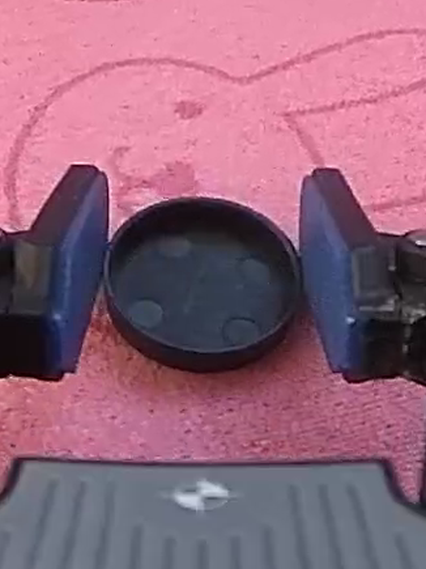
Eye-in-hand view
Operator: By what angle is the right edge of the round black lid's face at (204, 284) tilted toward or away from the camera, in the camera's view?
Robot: 1 degree away
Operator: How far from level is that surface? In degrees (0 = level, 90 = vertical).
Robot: 12 degrees
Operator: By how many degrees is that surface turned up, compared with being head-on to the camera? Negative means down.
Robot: 28
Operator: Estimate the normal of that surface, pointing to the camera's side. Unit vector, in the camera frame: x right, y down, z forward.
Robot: (0.02, -0.47, -0.88)
